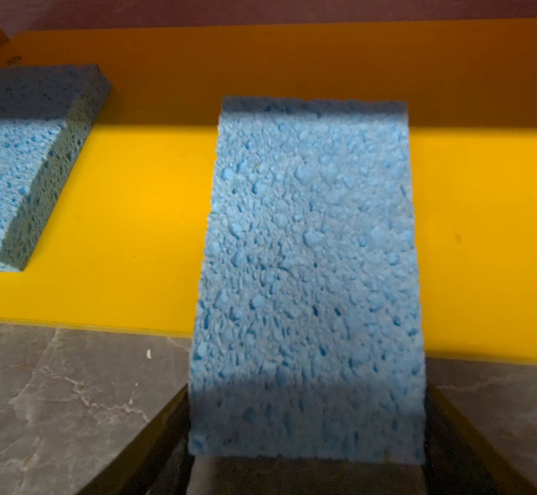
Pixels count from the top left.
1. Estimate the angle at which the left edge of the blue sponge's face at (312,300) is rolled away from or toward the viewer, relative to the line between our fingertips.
away by 2 degrees
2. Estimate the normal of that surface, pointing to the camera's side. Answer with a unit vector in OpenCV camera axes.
(-0.14, -0.29, -0.95)
